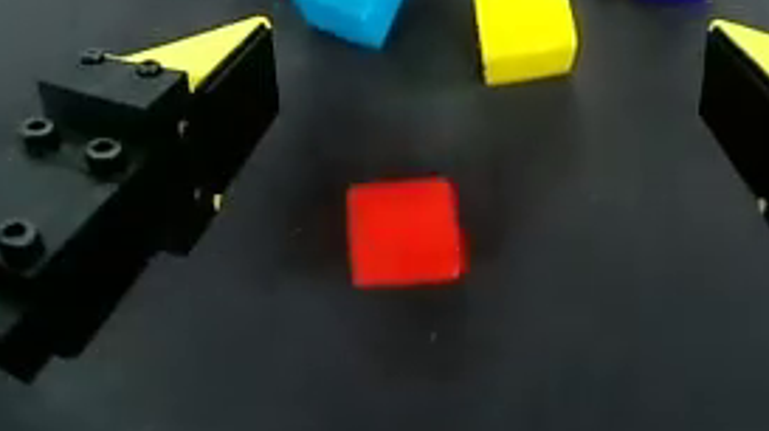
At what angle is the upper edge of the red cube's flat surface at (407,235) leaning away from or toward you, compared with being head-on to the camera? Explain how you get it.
Normal (right, down, forward): x=-0.18, y=-0.07, z=-0.98
Result: 2 degrees away from me
